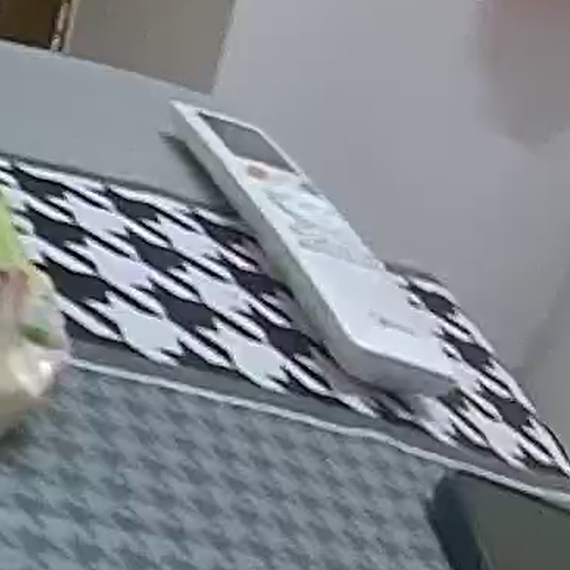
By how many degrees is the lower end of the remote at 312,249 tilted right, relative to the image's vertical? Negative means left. 38
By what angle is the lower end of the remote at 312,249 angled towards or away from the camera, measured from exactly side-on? towards by 52°
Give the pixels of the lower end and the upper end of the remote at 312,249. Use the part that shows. 426,412 and 182,98
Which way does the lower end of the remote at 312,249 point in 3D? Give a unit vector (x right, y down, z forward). [0.39, 0.53, -0.75]
